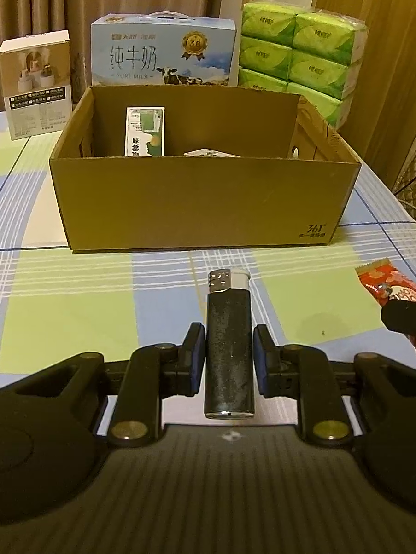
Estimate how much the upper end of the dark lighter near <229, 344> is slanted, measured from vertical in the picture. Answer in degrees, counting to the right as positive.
0
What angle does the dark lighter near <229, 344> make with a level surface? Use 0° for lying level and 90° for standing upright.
6 degrees
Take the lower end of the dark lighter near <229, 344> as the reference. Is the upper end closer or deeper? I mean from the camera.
deeper
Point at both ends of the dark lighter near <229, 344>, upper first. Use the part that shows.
<229, 268> and <230, 419>
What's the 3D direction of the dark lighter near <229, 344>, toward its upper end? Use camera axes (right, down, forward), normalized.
x=0.04, y=-0.70, z=0.71
